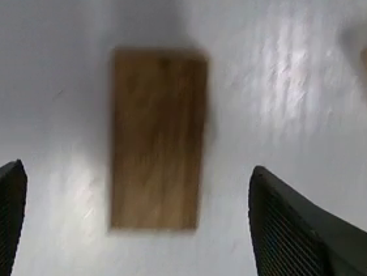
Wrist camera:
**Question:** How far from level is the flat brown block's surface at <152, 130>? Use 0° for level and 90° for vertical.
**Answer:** 3 degrees

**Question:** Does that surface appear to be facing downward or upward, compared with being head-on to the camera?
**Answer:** down

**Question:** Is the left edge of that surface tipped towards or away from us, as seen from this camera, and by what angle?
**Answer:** 4 degrees towards

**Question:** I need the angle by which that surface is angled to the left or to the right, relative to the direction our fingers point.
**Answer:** 6 degrees right

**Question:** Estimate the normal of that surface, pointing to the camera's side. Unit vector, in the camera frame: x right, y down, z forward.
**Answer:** (0.12, 0.32, -0.94)

